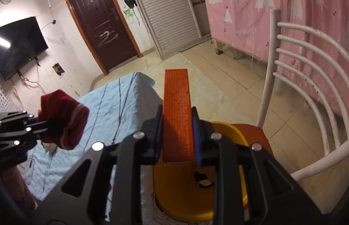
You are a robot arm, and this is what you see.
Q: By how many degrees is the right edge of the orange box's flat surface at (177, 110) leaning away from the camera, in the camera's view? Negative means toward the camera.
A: -1
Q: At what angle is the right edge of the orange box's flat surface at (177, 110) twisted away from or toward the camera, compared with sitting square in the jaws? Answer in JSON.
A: {"direction": "toward", "degrees": 1}
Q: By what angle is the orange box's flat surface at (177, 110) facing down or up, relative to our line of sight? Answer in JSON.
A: {"direction": "up", "degrees": 26}
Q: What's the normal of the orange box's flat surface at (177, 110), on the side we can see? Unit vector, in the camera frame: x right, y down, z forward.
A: (-0.04, -0.43, -0.90)
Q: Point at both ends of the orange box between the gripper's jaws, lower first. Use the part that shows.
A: (179, 162) and (175, 69)
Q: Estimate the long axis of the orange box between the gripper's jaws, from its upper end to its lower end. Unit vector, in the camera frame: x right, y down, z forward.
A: (0.02, 0.90, -0.43)
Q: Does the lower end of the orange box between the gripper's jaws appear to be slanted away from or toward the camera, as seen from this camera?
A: toward
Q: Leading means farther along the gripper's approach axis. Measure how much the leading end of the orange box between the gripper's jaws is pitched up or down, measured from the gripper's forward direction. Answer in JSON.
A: {"direction": "up", "degrees": 36}
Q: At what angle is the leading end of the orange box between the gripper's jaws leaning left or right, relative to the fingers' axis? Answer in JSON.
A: {"direction": "left", "degrees": 2}
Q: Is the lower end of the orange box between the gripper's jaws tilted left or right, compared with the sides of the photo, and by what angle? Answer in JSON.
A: {"direction": "right", "degrees": 2}
